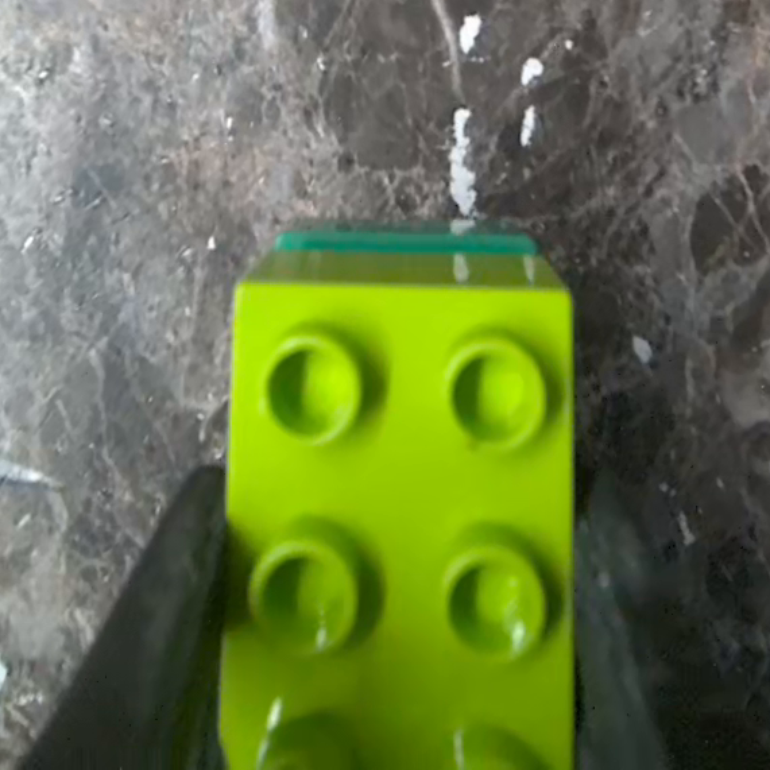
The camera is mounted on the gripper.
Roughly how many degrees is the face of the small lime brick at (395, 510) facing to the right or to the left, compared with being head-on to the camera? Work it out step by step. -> Normal (right, down, forward): x=-0.03, y=0.23, z=-0.97
Result: left by 1 degree
